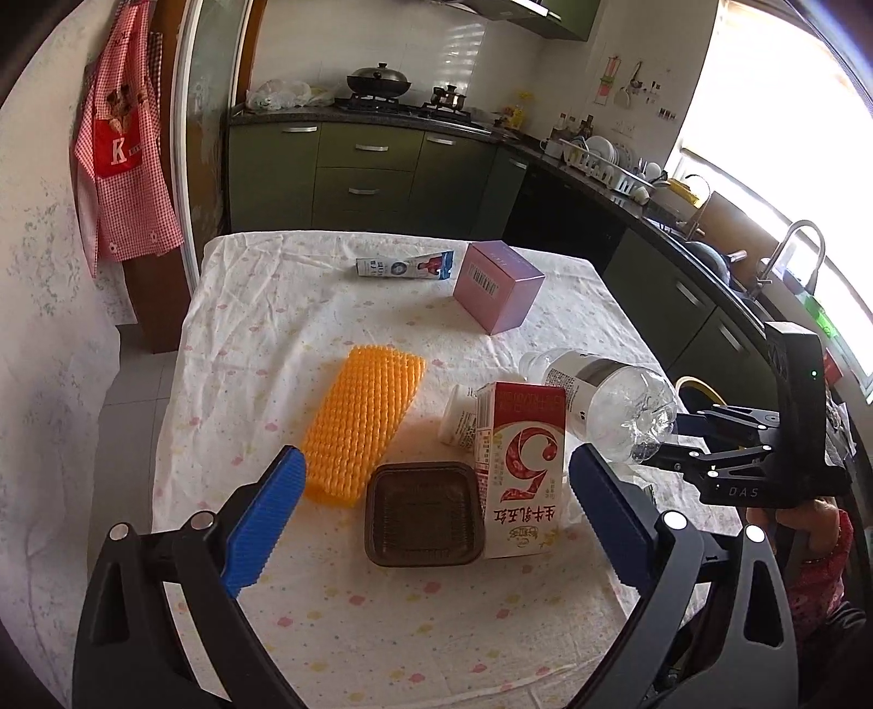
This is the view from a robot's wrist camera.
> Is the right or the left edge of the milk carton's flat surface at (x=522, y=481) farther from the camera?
the right edge
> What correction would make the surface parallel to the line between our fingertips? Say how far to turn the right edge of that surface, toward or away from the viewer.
turn it toward the viewer by 6°
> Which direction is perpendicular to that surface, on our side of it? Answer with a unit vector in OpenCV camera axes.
[0.13, -0.24, -0.96]
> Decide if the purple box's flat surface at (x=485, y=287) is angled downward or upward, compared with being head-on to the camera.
downward
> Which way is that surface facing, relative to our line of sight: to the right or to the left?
to the left
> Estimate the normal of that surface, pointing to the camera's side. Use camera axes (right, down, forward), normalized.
[-0.80, 0.27, -0.54]
